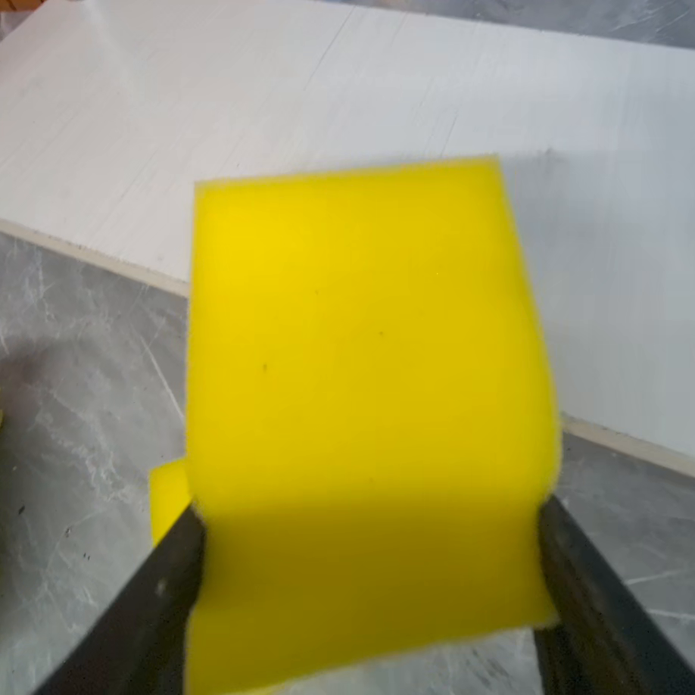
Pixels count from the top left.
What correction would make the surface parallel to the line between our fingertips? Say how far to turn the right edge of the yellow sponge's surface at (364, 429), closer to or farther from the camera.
turn it 2° closer to the camera
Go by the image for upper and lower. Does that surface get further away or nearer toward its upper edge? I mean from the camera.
further away
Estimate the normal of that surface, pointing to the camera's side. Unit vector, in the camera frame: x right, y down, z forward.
[-0.01, -0.31, -0.95]
